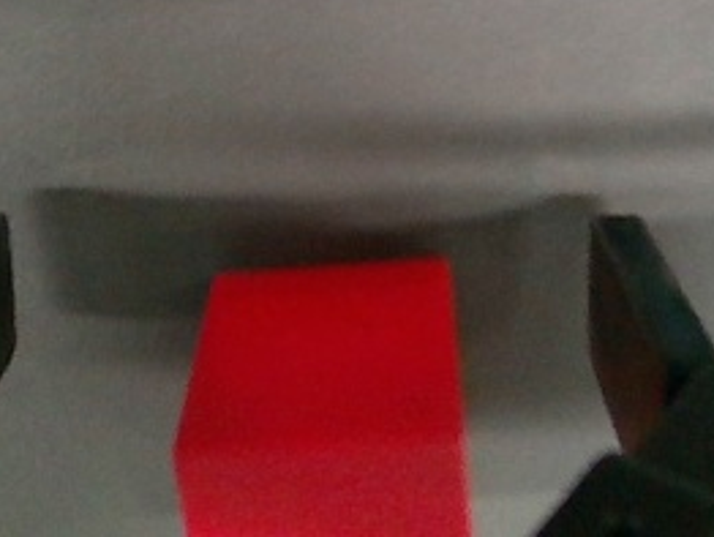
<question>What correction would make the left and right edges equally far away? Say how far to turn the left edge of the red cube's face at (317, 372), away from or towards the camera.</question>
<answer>Turn it towards the camera by 9 deg.</answer>
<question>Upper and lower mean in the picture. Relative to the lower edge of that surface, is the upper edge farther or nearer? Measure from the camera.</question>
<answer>Farther.</answer>
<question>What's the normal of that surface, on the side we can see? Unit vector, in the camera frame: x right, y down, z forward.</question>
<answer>x=-0.09, y=-0.78, z=-0.62</answer>
